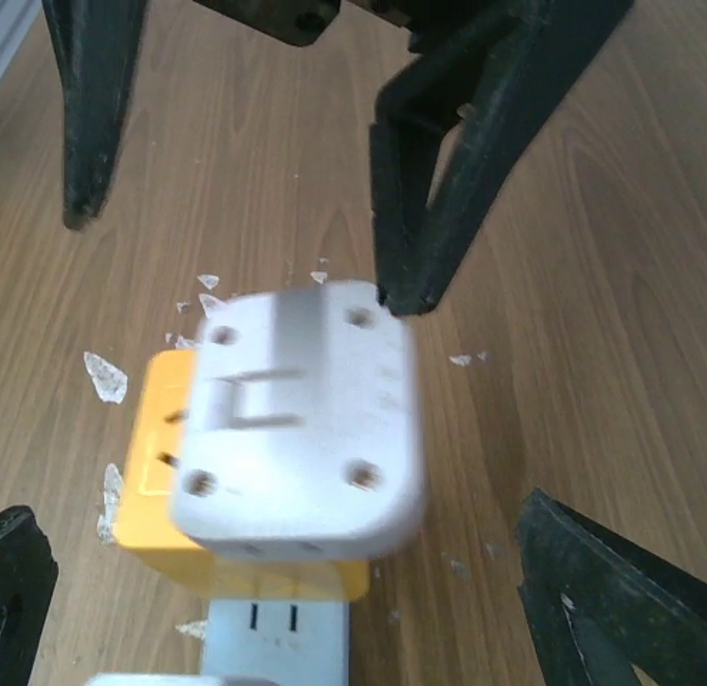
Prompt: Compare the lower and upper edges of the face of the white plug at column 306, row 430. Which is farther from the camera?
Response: upper

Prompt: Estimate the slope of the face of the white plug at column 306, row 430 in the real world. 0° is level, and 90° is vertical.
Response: 13 degrees

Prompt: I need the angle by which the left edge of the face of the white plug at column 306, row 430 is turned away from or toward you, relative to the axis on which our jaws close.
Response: 19 degrees away

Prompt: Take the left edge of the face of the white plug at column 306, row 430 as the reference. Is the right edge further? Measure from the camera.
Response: no

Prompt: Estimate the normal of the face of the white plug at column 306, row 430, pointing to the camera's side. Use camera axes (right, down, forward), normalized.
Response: [-0.23, -0.54, -0.81]

